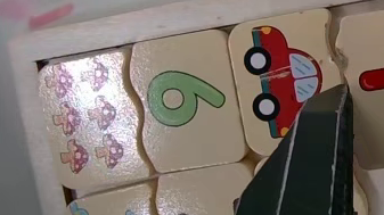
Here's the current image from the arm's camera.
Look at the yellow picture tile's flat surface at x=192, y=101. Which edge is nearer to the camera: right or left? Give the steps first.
Normal (right, down, forward): [-0.43, 0.15, -0.89]
Result: the right edge

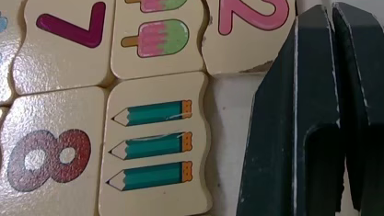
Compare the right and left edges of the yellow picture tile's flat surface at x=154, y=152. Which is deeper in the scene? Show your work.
Normal (right, down, forward): [-0.28, -0.11, -0.95]
Result: the left edge

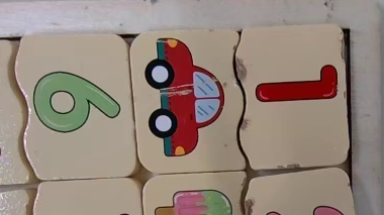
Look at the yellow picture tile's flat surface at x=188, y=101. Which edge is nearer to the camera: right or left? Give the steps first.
Normal (right, down, forward): [-0.13, -0.13, -0.98]
Result: the right edge

